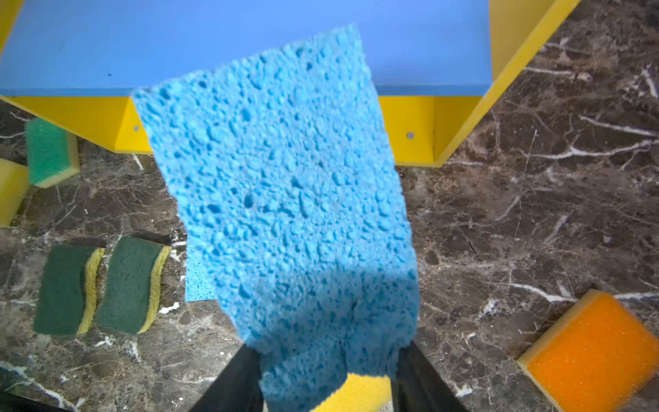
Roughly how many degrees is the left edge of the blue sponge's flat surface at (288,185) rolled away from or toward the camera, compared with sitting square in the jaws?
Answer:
Toward the camera by 12°
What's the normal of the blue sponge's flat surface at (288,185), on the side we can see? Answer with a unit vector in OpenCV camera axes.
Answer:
(0.23, 0.08, -0.97)
